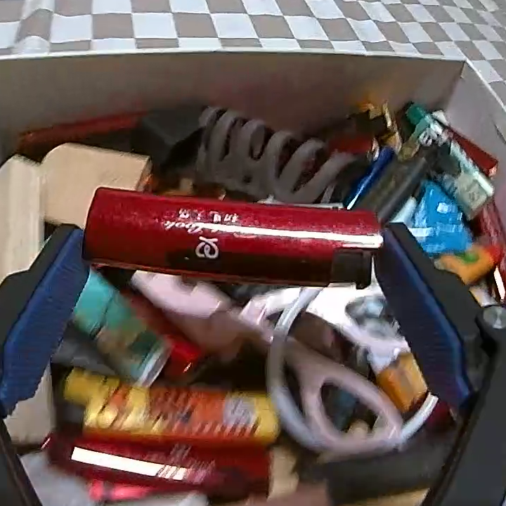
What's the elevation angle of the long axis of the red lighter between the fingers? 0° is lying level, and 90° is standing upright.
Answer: 10 degrees
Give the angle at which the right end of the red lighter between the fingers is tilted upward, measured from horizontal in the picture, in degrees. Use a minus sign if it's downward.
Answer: -6
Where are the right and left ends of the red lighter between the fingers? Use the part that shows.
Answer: [380, 252] and [85, 221]
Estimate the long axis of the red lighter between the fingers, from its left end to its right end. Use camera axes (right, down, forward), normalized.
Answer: (0.99, 0.10, 0.01)
